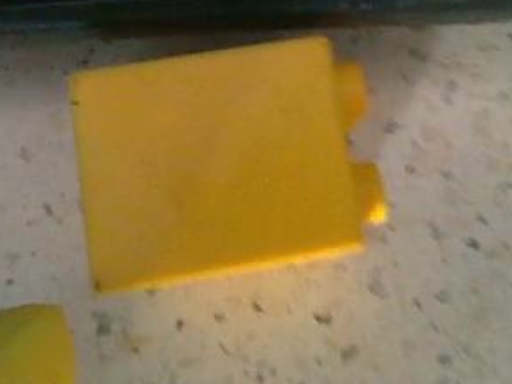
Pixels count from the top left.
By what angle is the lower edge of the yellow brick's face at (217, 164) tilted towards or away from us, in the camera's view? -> Towards by 4 degrees
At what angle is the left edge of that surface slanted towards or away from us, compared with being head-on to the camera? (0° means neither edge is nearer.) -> Away by 5 degrees
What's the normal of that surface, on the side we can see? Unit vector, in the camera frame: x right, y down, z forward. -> x=-0.03, y=-0.03, z=-1.00
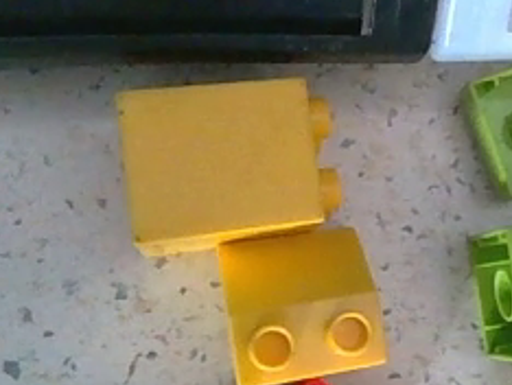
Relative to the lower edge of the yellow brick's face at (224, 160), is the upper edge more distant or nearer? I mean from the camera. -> More distant
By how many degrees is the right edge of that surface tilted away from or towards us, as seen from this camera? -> Away by 1 degree
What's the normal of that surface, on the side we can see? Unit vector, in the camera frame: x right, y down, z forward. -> x=0.04, y=-0.15, z=-0.99
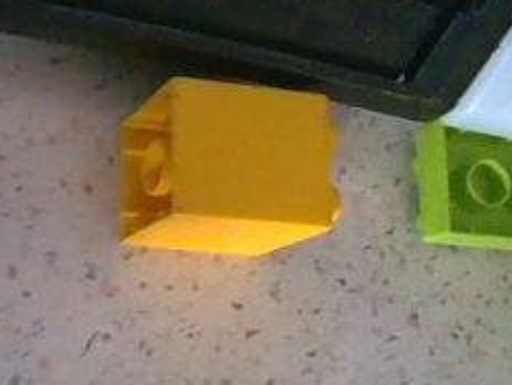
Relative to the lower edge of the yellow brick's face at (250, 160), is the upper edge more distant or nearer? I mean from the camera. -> More distant
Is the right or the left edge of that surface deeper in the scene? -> Right
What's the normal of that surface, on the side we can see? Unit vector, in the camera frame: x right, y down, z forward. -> x=0.50, y=-0.25, z=-0.83
